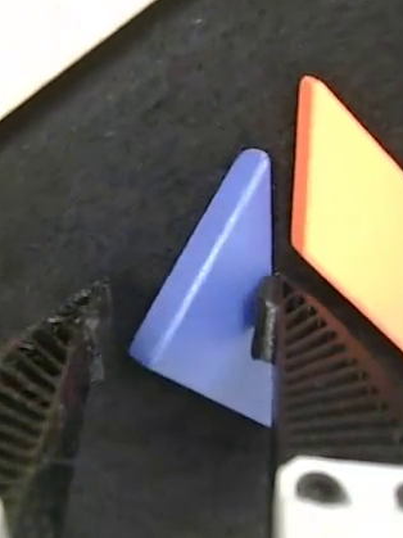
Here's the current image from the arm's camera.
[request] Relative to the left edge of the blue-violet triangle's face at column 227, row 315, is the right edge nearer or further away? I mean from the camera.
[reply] further away
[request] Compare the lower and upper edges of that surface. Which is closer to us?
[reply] the upper edge
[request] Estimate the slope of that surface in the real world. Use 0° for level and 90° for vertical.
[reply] 18 degrees
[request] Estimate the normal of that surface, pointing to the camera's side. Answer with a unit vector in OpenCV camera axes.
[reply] (0.45, 0.39, -0.80)
